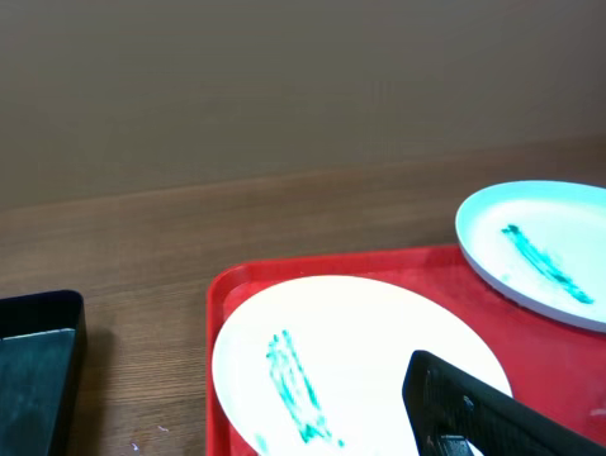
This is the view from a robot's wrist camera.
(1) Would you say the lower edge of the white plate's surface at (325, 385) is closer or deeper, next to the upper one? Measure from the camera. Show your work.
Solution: Normal (right, down, forward): (0.03, -0.85, -0.53)
Result: closer
